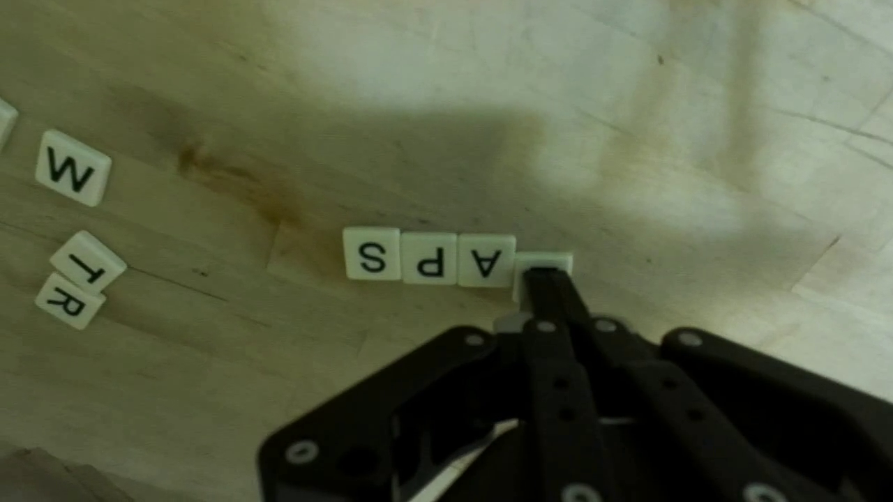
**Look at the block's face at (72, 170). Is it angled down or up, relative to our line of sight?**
down

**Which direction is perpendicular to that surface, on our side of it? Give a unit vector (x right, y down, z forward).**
[-0.04, 0.48, -0.88]

